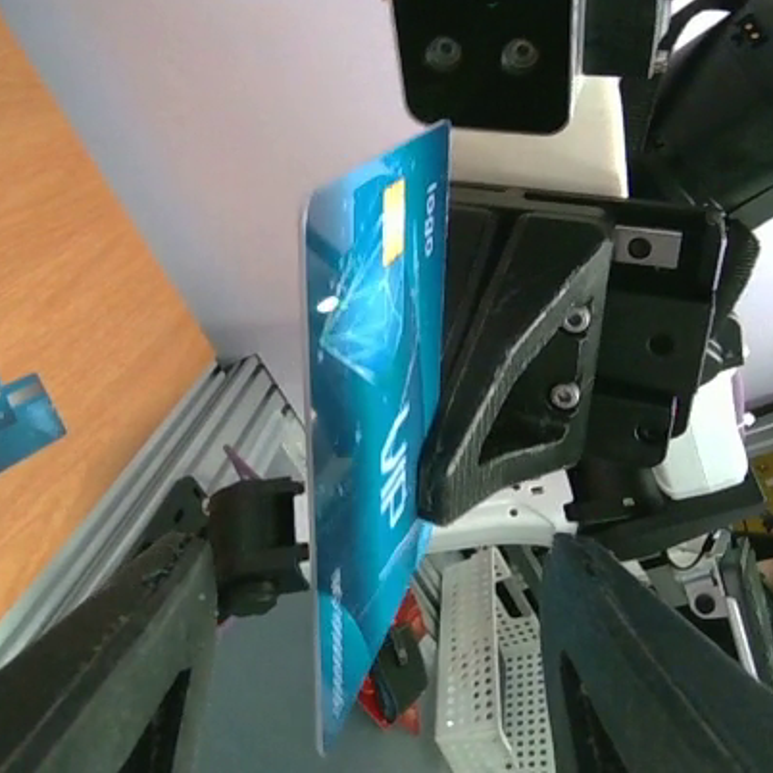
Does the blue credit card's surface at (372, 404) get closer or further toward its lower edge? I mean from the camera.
Further
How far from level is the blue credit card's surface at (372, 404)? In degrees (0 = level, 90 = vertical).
30°
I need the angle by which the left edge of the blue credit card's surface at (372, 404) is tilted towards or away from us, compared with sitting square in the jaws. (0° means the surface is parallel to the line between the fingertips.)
Towards by 67°
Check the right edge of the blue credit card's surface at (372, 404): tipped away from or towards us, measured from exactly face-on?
Away
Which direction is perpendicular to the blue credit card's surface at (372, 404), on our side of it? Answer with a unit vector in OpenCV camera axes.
(0.92, 0.18, -0.35)
